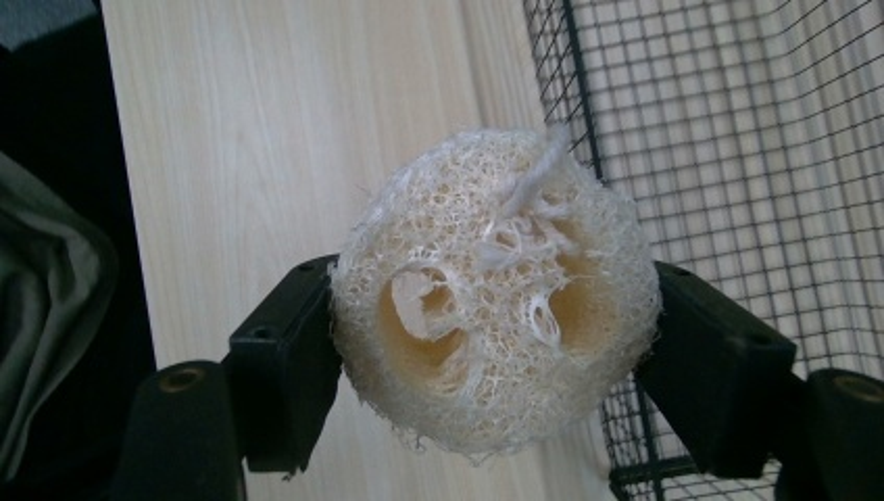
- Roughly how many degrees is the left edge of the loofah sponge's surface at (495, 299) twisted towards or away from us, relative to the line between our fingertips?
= towards by 1 degree
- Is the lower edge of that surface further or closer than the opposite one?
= further
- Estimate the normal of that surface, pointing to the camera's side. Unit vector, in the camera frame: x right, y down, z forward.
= x=0.02, y=0.17, z=-0.99
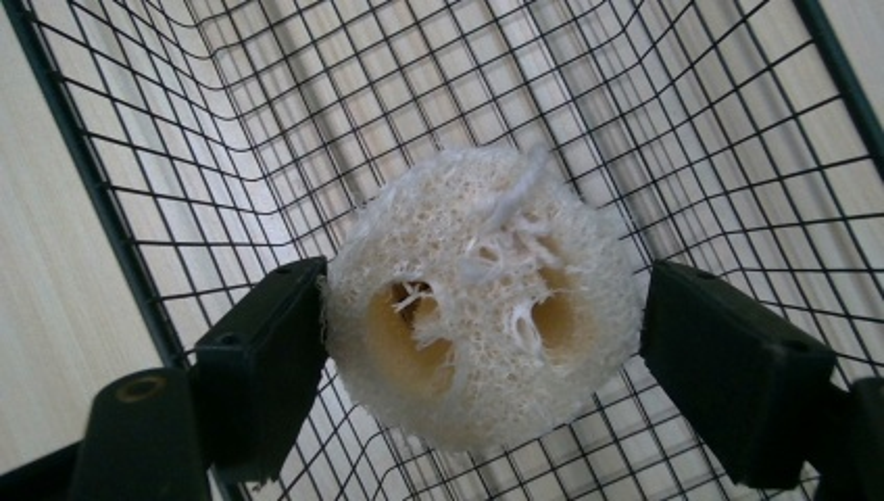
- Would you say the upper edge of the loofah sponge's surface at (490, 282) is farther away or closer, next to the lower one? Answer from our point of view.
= closer
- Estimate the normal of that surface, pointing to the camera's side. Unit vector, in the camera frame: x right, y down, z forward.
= x=-0.06, y=0.27, z=-0.96
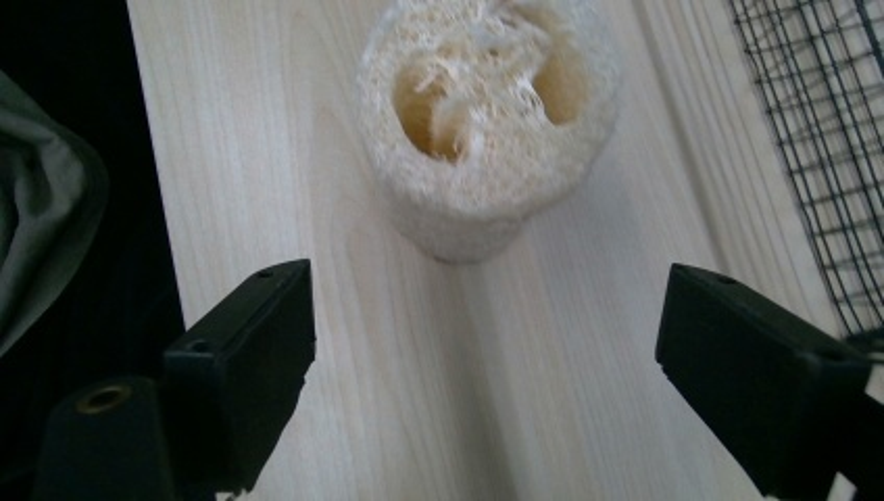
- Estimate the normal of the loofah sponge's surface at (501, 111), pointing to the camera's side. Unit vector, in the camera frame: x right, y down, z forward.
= x=0.03, y=0.00, z=-1.00
